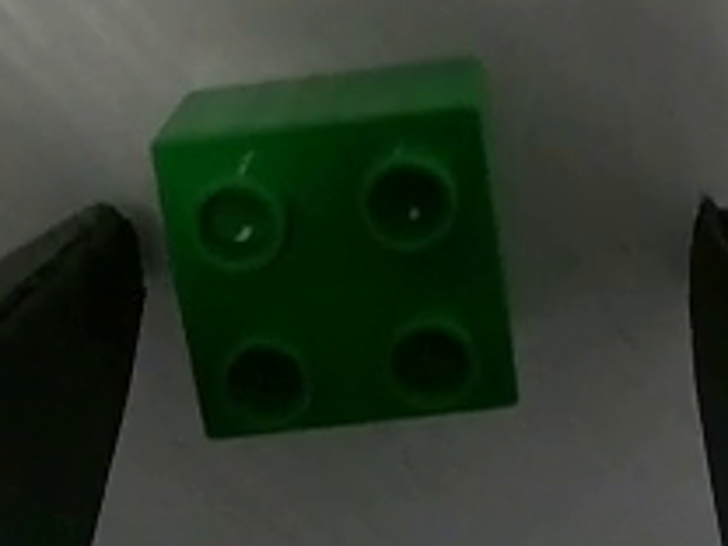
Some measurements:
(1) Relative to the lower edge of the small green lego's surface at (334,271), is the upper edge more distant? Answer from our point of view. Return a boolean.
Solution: False
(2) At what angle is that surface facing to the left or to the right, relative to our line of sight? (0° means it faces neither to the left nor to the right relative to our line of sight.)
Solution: 5° left
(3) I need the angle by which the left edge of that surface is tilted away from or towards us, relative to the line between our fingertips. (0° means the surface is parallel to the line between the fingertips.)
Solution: 1° towards
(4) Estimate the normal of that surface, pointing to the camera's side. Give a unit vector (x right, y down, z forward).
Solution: (-0.06, 0.37, -0.93)
